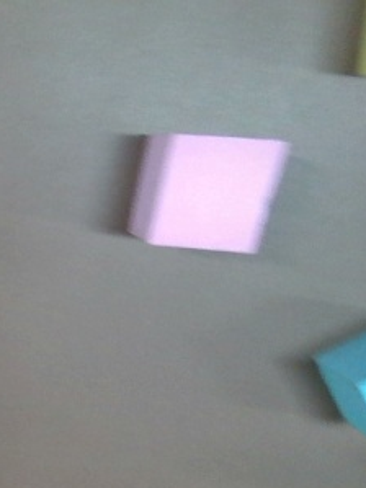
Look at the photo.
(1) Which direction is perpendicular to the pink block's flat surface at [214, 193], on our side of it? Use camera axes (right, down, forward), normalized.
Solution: (0.23, 0.14, -0.96)
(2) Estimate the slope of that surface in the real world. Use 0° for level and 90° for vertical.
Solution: 2 degrees
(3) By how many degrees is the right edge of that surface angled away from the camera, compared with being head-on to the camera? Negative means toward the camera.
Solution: 15
